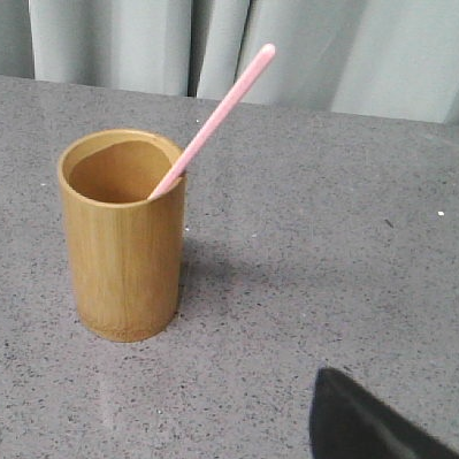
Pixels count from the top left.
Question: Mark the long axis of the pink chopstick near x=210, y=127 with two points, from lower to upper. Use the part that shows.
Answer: x=152, y=200 and x=274, y=45

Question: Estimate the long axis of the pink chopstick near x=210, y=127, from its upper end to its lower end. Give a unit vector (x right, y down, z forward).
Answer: (-0.58, 0.58, 0.57)

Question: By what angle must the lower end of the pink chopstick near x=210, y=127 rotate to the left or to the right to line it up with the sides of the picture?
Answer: turn it 38° to the right

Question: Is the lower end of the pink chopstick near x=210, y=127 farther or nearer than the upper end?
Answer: farther

